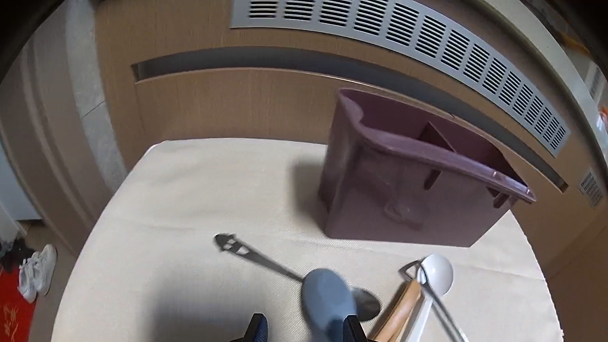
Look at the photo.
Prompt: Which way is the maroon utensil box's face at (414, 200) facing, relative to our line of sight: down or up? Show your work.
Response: Normal (right, down, forward): (0.04, 0.65, -0.76)
Result: down

